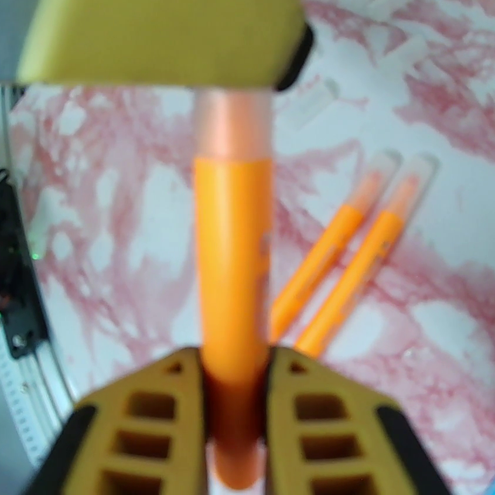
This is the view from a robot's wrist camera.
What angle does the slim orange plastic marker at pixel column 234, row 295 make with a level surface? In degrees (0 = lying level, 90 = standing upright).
22 degrees.
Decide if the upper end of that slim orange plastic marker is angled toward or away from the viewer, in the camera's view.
Toward the viewer.
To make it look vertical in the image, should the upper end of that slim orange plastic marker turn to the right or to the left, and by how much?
Turn it to the right by 1 degree.
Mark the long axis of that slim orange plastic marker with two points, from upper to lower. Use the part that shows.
column 231, row 90 and column 238, row 489
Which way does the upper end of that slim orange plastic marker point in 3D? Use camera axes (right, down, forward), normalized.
(-0.01, -0.97, -0.23)
